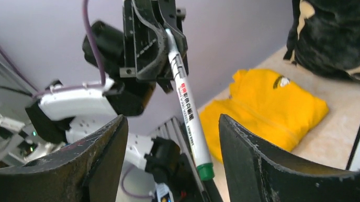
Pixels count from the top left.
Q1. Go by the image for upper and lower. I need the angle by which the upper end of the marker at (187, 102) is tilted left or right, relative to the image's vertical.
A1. left by 15°

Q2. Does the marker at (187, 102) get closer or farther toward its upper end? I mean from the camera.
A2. farther

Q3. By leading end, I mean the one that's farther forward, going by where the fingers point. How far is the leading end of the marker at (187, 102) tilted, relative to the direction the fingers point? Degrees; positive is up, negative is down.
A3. 6

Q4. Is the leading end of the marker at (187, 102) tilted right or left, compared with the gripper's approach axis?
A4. left

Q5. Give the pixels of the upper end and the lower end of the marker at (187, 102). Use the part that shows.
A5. (166, 28) and (208, 180)

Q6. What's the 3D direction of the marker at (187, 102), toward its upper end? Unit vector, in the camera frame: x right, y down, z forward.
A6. (-0.21, -0.84, 0.50)

